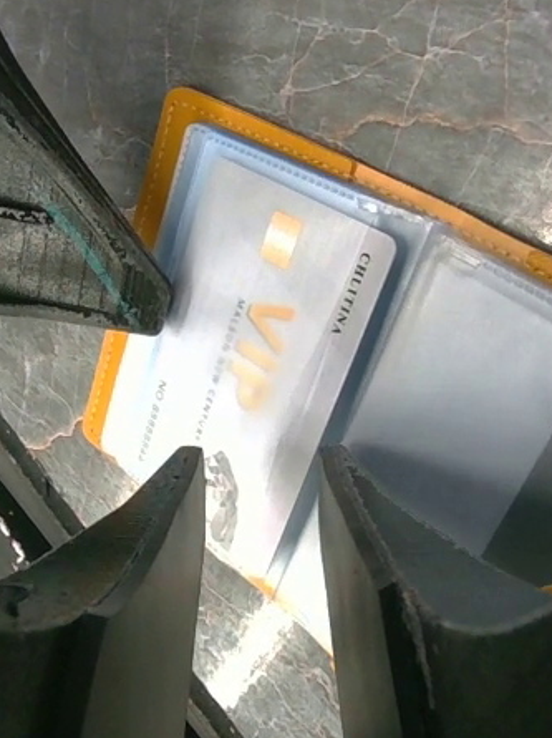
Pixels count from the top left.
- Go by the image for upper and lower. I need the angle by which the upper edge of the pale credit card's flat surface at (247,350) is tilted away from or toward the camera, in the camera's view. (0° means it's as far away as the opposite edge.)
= Toward by 8 deg
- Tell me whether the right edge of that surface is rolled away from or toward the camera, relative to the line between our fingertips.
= Toward
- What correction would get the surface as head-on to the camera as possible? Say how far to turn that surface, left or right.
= Turn it right by 39 deg
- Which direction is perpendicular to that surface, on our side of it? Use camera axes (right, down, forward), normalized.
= [-0.60, 0.13, -0.79]
